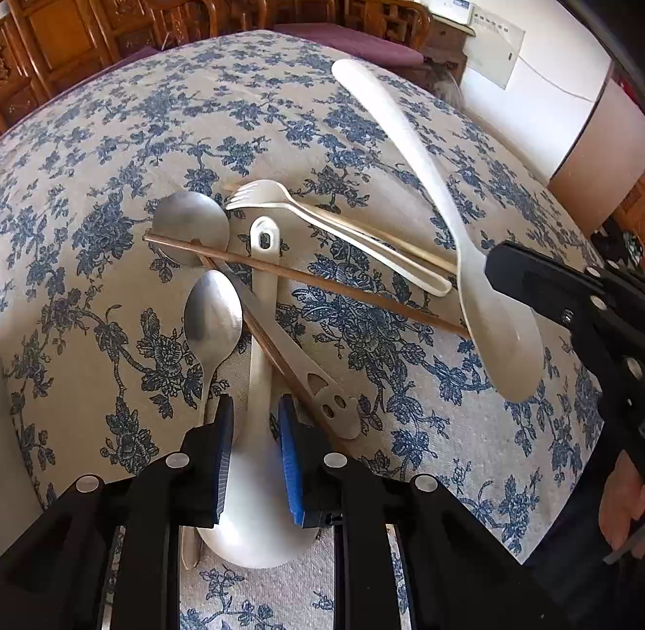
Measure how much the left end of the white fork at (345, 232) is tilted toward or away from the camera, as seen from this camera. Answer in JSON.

{"direction": "toward", "degrees": 3}

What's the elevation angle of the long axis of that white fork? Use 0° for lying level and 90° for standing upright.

9°

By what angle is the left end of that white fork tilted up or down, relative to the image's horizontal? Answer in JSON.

{"direction": "up", "degrees": 28}

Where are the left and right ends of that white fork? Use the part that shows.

(236, 181) and (447, 295)

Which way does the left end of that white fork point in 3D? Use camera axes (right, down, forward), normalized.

(-0.88, -0.47, -0.10)

